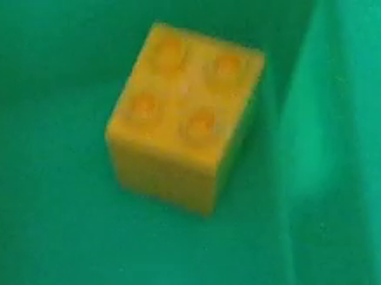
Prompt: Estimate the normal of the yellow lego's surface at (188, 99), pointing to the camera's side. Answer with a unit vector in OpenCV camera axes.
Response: x=-0.03, y=-0.35, z=-0.93

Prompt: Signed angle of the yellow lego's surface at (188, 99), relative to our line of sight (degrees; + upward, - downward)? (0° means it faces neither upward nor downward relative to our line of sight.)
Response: 24

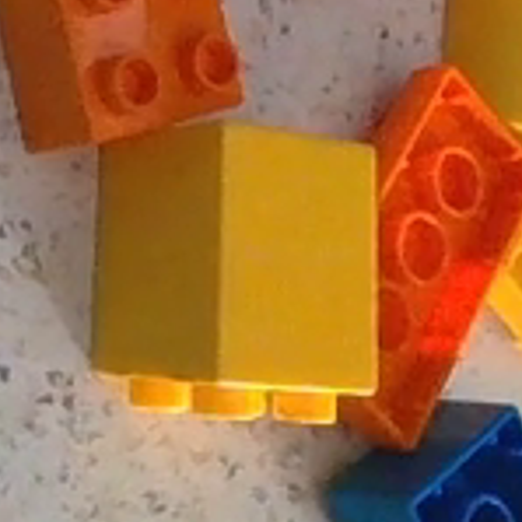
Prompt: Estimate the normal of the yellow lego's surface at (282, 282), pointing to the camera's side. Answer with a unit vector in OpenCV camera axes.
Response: x=0.64, y=-0.04, z=-0.77

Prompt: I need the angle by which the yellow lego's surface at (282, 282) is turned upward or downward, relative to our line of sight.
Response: Upward by 2°.

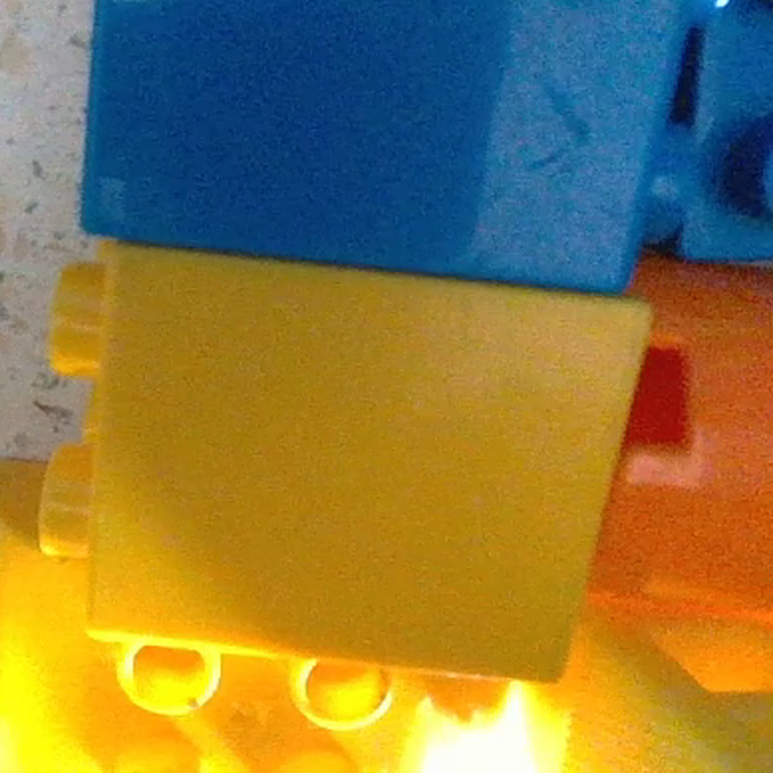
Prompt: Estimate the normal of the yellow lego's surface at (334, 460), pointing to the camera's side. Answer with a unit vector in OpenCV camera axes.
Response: x=0.15, y=0.33, z=-0.93

